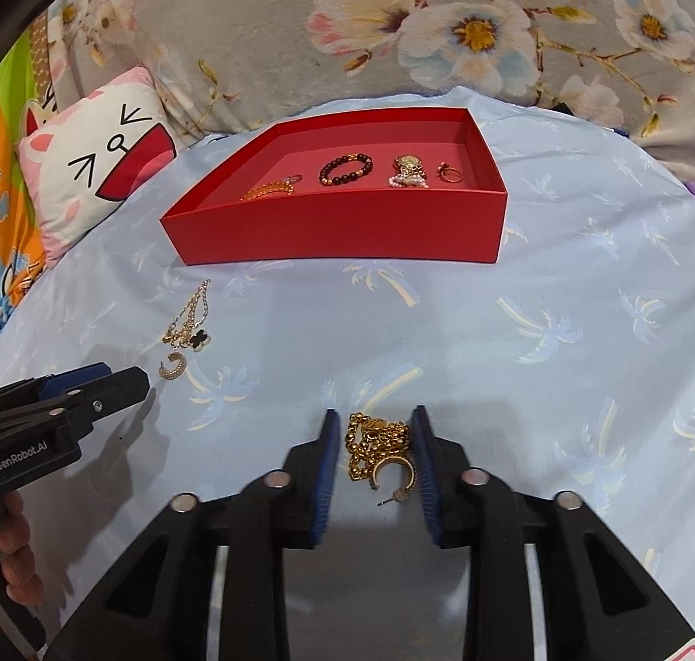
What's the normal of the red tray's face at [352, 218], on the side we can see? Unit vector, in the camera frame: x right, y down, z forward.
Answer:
x=-0.20, y=0.79, z=-0.58
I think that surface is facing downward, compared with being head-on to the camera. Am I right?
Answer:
Yes
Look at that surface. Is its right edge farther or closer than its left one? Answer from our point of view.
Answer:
Closer
